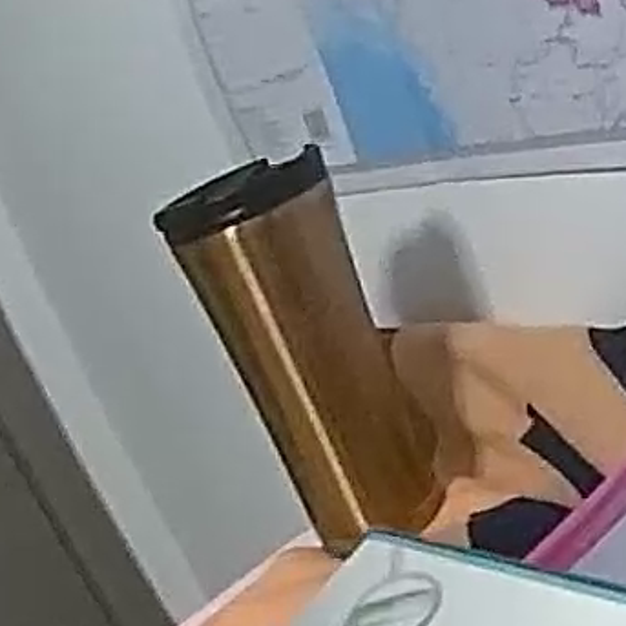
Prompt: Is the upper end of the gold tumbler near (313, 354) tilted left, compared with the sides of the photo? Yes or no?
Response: yes

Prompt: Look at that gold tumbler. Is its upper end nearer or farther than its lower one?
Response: nearer

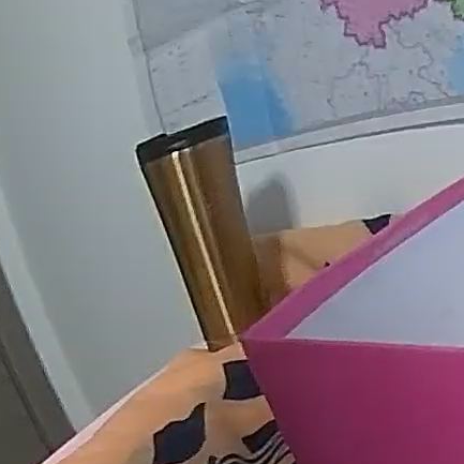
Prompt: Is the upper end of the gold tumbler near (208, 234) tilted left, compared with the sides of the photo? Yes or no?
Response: yes

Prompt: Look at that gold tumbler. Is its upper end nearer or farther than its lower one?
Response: nearer

